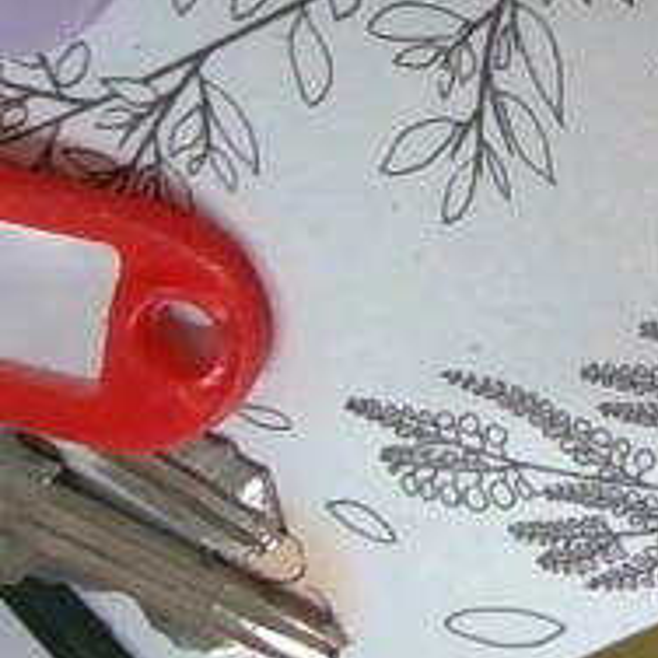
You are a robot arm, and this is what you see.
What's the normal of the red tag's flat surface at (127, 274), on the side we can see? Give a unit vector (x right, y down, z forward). [-0.53, 0.45, -0.72]
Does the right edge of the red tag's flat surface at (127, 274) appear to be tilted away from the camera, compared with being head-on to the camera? nope
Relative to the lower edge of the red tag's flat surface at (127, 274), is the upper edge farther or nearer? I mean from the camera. nearer
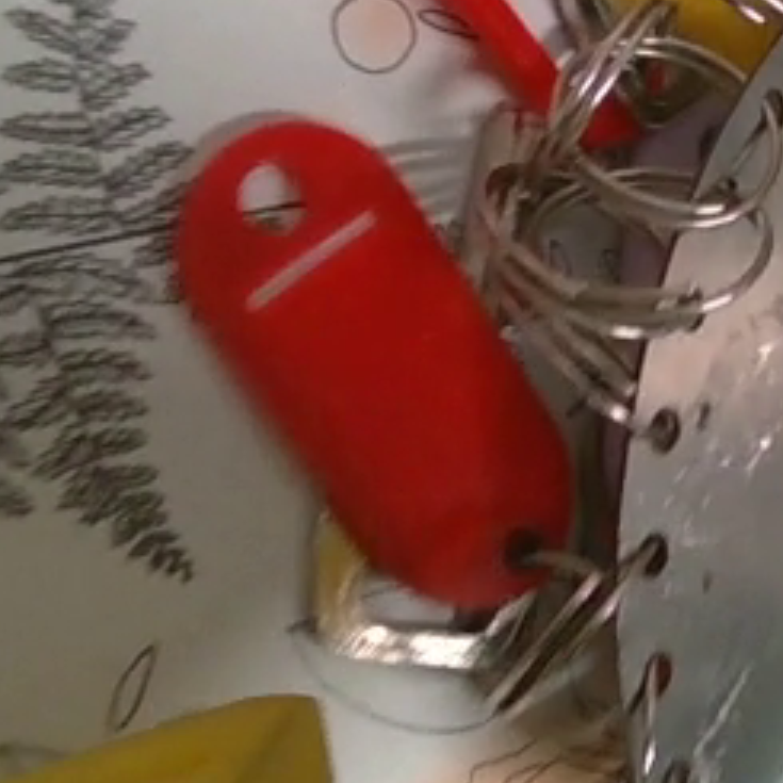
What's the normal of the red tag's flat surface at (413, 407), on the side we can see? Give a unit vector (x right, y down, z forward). [0.38, 0.00, -0.92]
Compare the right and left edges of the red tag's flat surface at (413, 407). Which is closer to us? left
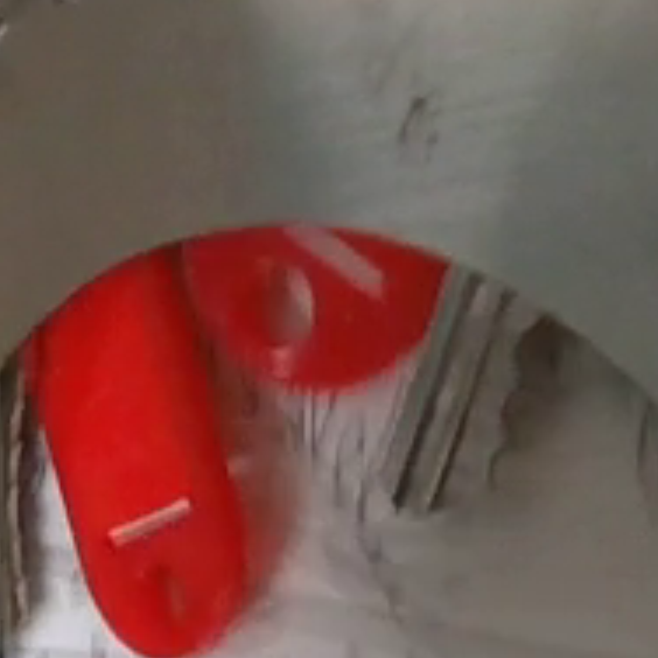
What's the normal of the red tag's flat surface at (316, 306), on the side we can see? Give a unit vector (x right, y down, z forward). [-0.52, 0.32, -0.79]
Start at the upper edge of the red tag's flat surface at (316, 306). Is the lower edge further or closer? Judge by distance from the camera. further
